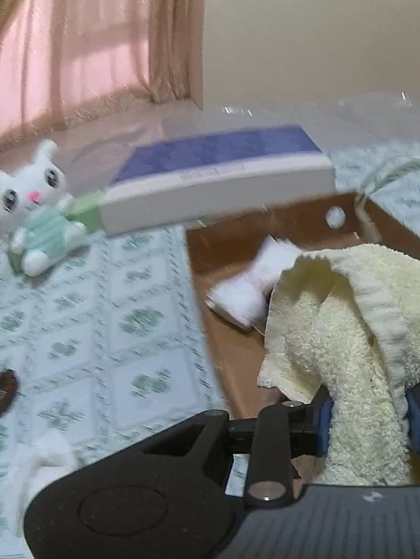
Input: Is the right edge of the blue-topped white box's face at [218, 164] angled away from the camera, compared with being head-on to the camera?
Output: No
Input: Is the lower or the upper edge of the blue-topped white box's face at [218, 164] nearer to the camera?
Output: The lower edge
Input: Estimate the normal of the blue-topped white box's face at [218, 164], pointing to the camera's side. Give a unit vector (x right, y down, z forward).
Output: x=-0.19, y=-0.78, z=-0.60
